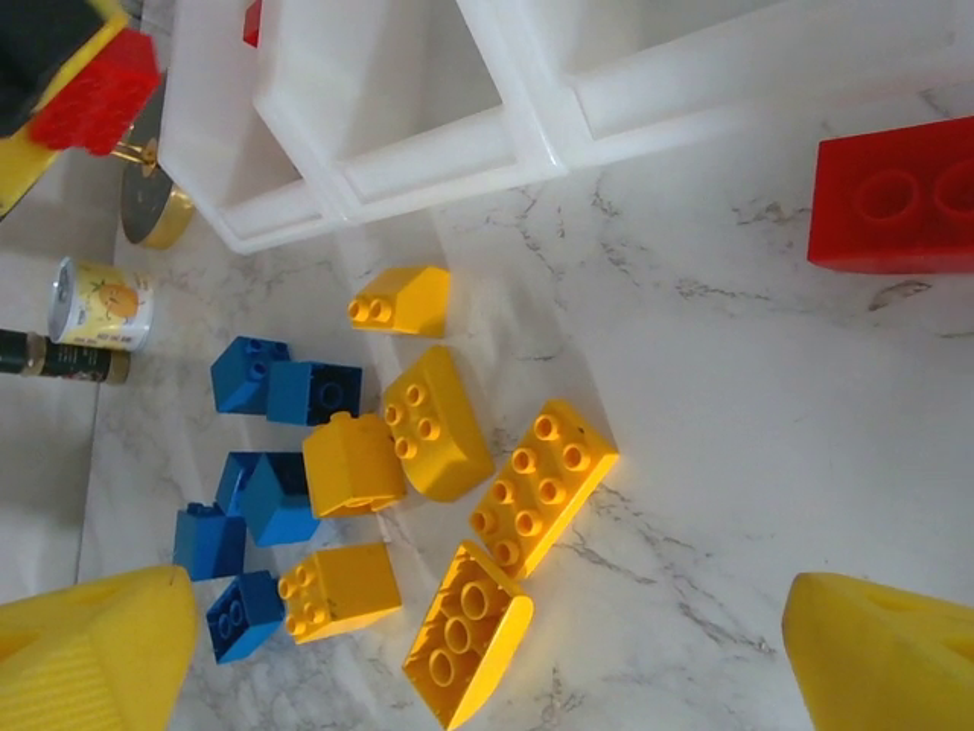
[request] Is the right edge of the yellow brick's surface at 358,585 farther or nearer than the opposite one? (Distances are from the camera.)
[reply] farther
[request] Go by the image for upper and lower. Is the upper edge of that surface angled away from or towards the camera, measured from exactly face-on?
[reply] away from the camera
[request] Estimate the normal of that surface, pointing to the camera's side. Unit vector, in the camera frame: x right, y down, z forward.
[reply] (0.67, -0.53, -0.52)
